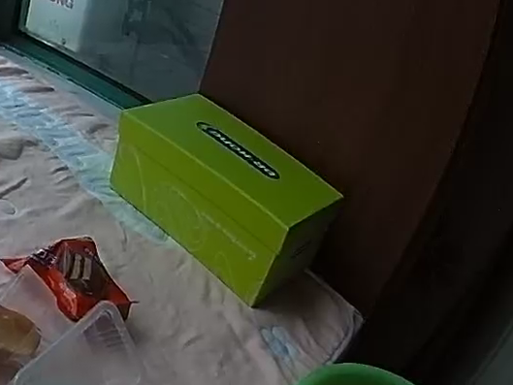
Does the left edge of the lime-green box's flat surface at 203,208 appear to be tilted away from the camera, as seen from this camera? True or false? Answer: true
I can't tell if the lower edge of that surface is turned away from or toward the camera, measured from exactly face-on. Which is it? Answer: away from the camera
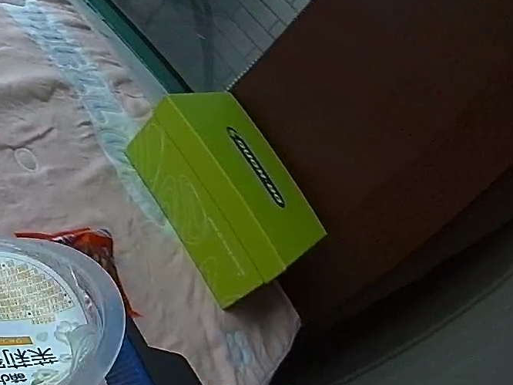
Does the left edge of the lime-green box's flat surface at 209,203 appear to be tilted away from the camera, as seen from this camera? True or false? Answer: true
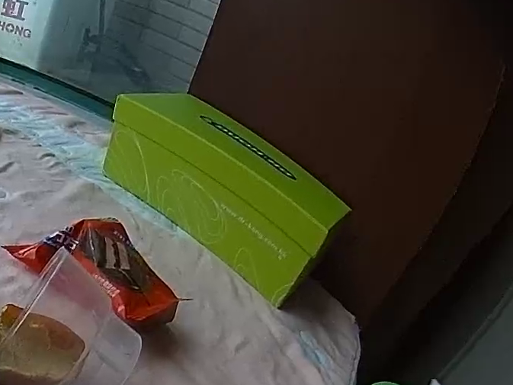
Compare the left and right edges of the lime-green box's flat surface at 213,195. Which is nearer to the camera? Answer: the right edge
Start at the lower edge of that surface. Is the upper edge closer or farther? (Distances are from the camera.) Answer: closer
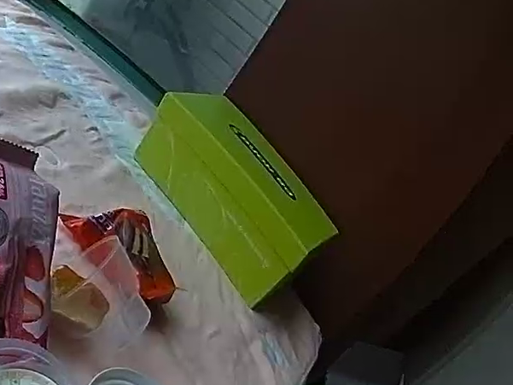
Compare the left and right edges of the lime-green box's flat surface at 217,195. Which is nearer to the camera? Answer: the right edge
